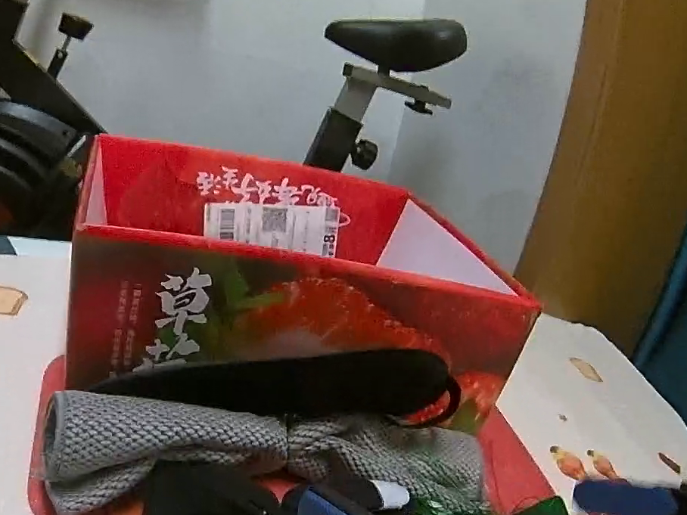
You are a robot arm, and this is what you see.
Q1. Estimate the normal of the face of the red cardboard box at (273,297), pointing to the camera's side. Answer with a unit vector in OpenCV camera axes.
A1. [0.32, 0.40, -0.86]

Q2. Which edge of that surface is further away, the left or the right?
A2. The right edge

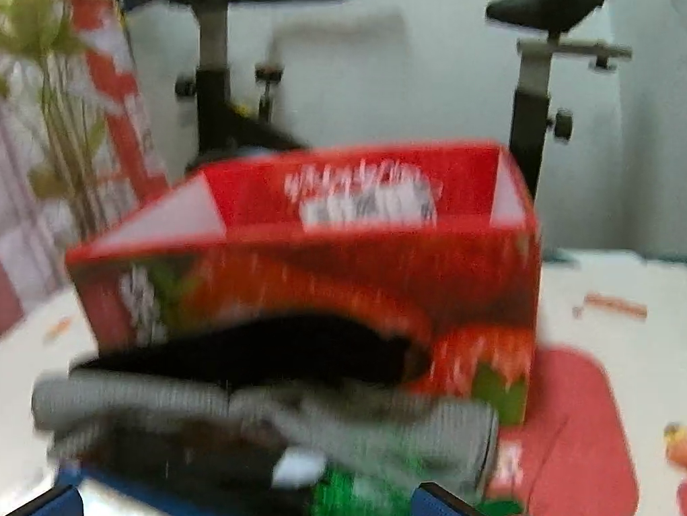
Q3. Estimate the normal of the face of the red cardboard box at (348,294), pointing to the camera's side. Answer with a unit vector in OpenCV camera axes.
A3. [-0.23, 0.40, -0.89]

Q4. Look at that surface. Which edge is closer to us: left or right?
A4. The right edge

